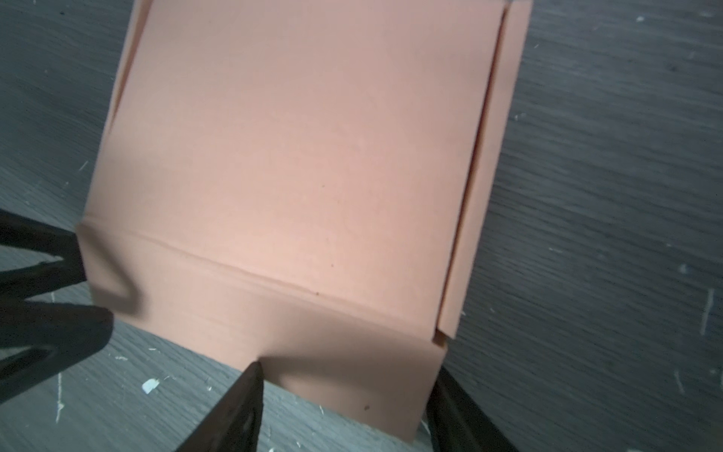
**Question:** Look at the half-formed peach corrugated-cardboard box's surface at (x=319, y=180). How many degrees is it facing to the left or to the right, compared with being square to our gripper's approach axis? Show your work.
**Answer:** Normal (right, down, forward): [-0.13, -0.10, -0.99]
Fingers: [-0.07, -0.44, 0.89]
Result: To the left by 14 degrees

